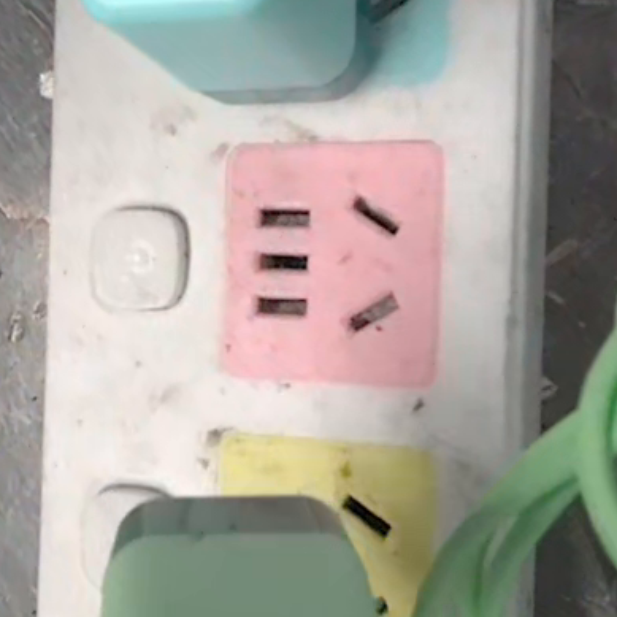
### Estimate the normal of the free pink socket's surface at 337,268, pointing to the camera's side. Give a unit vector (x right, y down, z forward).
x=-0.28, y=0.00, z=-0.96

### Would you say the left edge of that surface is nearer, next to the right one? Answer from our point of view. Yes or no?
No.

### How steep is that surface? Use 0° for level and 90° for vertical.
0°.

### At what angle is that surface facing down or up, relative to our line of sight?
2° up.

